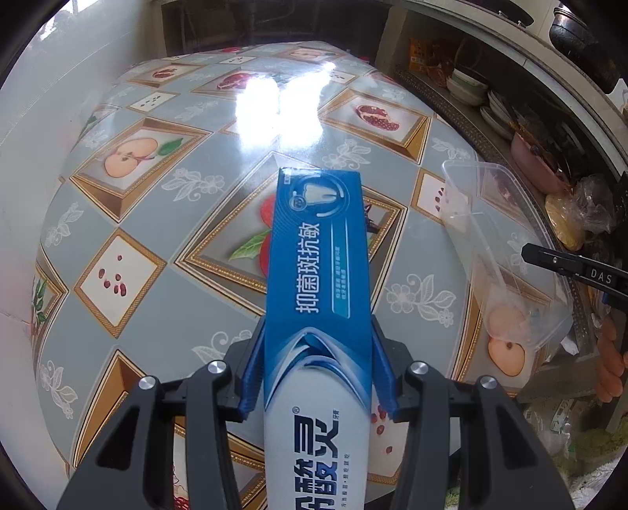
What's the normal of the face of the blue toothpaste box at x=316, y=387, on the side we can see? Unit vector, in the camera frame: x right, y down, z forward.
(0.05, -0.46, -0.89)
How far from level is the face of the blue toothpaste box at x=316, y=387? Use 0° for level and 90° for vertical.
4 deg
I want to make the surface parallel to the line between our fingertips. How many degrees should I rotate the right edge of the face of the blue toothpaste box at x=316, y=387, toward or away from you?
turn it toward me by 2 deg
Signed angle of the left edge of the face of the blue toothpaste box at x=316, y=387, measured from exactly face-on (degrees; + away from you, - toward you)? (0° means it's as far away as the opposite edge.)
-3
